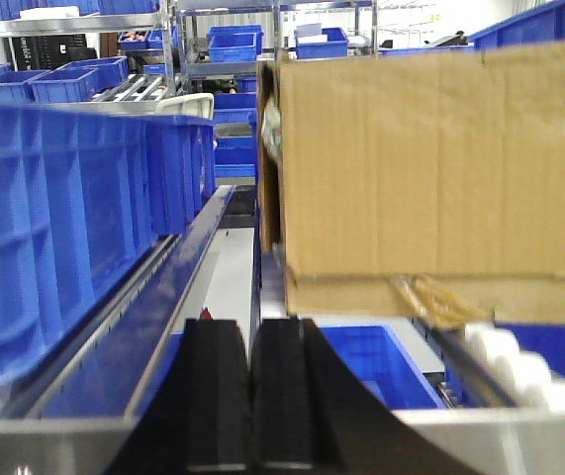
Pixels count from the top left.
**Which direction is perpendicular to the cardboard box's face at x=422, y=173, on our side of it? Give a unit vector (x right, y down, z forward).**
[-0.07, 0.19, -0.98]

